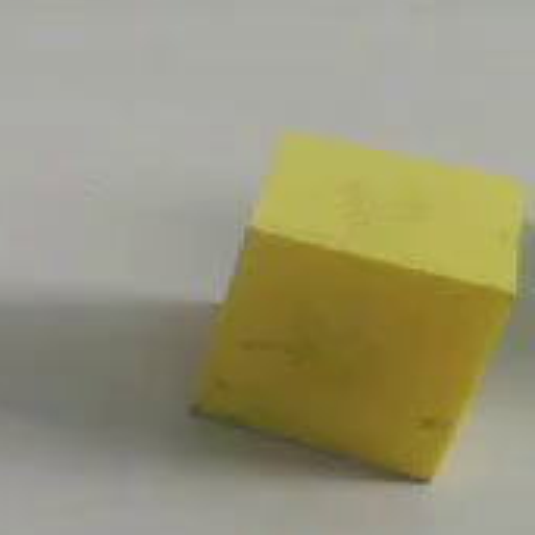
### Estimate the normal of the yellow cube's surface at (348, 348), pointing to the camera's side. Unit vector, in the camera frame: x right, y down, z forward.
x=-0.13, y=0.49, z=-0.86

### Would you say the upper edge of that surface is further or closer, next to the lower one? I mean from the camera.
Closer.

